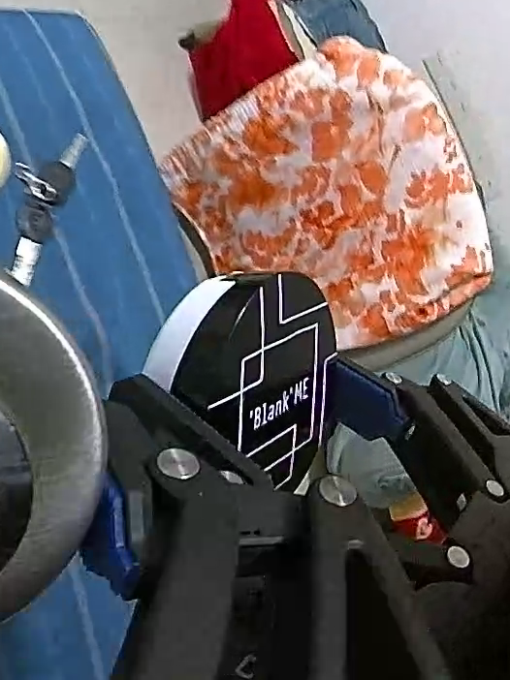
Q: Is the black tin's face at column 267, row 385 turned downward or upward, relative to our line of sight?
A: Downward.
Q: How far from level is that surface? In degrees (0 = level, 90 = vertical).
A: 18 deg.
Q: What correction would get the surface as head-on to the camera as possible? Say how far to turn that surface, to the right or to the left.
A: Turn it 57 deg to the left.
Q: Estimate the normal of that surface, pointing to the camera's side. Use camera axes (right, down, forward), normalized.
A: [0.82, 0.10, -0.57]
